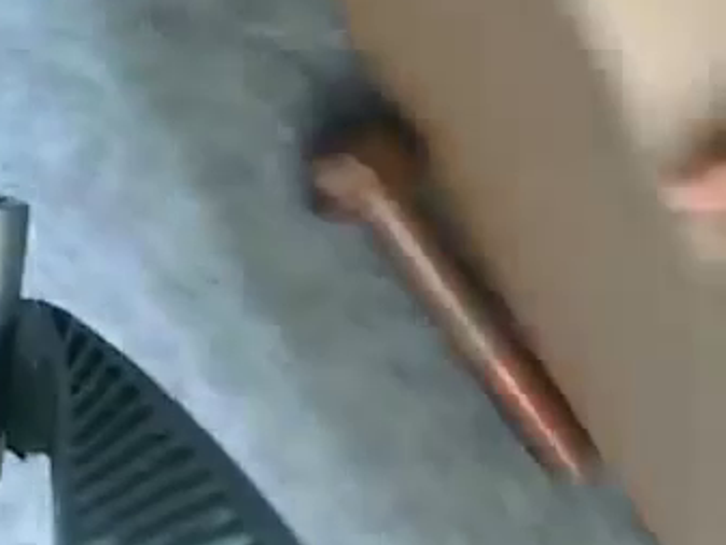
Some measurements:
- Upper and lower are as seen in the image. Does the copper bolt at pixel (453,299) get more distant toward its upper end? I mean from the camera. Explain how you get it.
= Ends: upper (338,140); lower (584,479)
Axis, lower to upper (right, down, forward): x=-0.51, y=-0.73, z=-0.46
Result: No
